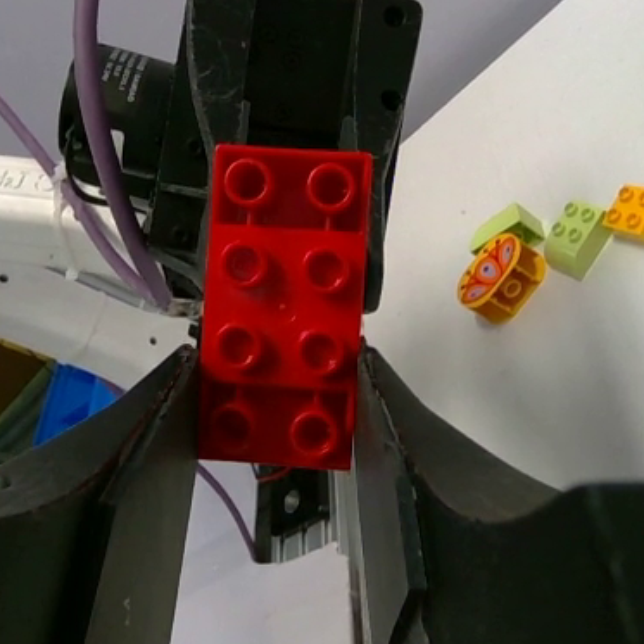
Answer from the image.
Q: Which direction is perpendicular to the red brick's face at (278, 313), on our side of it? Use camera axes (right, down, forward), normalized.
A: x=0.02, y=0.07, z=-1.00
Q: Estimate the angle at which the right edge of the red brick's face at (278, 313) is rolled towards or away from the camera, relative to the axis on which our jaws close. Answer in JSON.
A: {"direction": "none", "degrees": 0}
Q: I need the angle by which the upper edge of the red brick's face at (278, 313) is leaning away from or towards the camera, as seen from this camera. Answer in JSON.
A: {"direction": "towards", "degrees": 3}
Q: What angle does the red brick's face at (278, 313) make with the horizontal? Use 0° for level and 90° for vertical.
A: 62°
